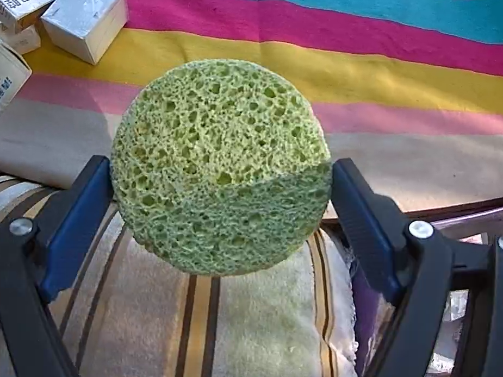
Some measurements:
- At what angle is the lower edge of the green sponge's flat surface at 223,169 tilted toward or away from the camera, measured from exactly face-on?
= 5 degrees toward
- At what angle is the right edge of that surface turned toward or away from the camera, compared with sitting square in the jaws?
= 2 degrees away
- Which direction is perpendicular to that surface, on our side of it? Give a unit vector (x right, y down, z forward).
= x=0.13, y=-0.03, z=-0.99
